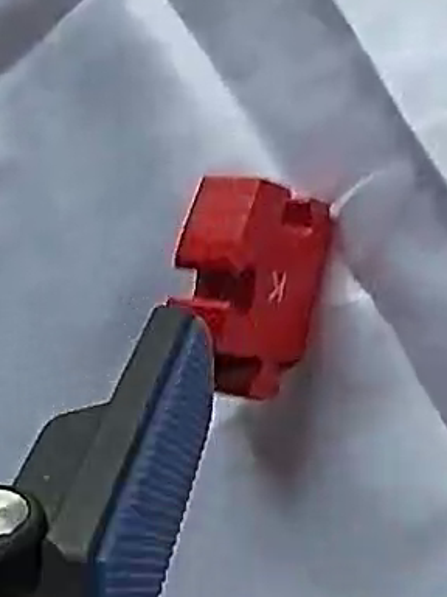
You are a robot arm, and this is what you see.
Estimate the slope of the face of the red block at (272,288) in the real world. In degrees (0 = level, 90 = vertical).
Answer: 84°
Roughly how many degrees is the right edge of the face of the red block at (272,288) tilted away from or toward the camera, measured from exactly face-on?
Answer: 51° away
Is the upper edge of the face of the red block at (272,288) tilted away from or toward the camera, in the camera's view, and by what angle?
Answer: 8° toward
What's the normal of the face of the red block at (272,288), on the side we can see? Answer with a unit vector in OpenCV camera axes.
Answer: [0.74, 0.10, -0.66]
